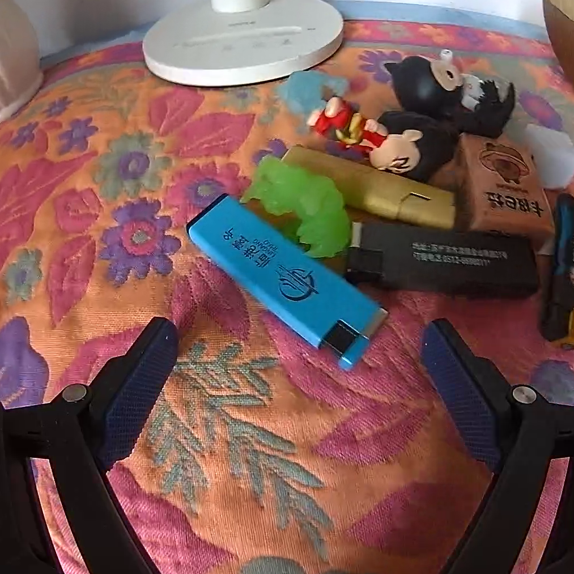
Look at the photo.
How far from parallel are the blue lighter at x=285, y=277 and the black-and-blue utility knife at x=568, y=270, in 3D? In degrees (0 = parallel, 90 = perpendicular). 78°
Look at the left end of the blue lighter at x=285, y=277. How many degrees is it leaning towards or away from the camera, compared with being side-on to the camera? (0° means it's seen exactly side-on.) away by 21°
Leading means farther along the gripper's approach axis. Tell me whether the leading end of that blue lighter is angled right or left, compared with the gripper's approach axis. left
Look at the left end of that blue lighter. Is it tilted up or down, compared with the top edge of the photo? up
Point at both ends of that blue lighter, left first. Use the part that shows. x=201, y=207 and x=371, y=345
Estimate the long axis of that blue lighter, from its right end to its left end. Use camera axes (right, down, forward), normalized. [-0.73, -0.61, 0.31]
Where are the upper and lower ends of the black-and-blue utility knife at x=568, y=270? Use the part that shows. x=570, y=193 and x=557, y=346
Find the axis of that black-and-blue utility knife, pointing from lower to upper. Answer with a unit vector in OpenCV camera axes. [0.51, -0.80, 0.31]
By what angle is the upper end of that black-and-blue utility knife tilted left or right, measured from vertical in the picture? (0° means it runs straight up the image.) right by 5°
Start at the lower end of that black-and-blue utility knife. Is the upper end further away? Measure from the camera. yes
